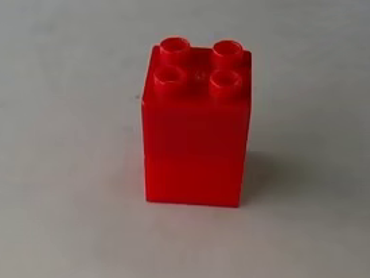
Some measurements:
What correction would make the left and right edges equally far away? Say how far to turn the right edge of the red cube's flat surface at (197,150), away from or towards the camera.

turn it away from the camera by 7 degrees

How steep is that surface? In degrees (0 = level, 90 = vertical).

82 degrees

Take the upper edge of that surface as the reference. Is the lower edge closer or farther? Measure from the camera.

farther

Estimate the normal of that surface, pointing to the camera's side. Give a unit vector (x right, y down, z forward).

[-0.12, 0.51, -0.85]

